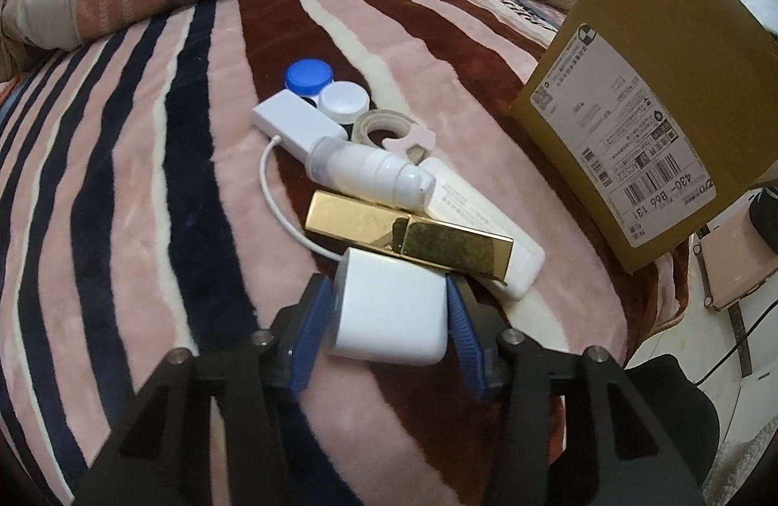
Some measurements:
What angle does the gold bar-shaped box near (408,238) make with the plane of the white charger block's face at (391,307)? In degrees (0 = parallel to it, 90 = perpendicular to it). 14 deg
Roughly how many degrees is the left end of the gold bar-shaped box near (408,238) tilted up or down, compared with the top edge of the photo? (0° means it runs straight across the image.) 15 deg up
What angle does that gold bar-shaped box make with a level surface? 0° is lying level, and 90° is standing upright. 11 deg
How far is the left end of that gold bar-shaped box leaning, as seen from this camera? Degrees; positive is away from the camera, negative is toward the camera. 5
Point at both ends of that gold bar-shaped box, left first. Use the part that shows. (308,210) and (508,263)
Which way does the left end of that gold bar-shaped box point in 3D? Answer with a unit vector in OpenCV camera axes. x=-0.96, y=-0.27, z=0.12
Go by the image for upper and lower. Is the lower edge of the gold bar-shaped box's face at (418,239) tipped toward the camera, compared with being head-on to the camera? Yes
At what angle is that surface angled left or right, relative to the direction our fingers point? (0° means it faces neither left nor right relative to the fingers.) 7 deg left
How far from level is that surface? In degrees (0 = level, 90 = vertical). 21 deg
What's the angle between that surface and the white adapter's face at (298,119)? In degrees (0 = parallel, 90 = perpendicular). 22 deg
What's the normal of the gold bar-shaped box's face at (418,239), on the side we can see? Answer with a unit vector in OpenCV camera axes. x=-0.08, y=-0.14, z=-0.99
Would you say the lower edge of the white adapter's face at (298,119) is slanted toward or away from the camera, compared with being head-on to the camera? Toward
